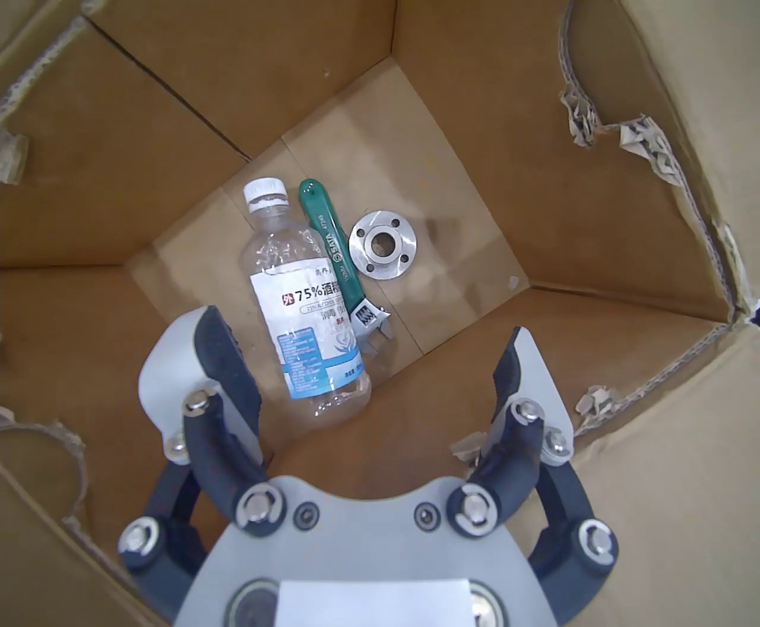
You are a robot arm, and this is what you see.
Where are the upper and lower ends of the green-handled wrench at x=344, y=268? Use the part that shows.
x=306, y=179 and x=379, y=349
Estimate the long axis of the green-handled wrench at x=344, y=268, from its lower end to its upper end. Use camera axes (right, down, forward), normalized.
(-0.38, -0.91, -0.19)
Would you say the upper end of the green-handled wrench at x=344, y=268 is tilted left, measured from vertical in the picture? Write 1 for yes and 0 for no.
1
